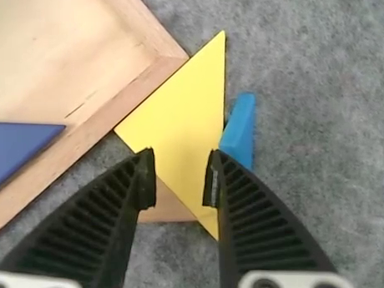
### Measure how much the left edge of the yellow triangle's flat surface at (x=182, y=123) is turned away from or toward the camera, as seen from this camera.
toward the camera by 13 deg

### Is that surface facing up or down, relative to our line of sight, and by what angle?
up by 3 deg

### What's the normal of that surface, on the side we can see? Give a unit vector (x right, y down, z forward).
(0.24, 0.01, -0.97)

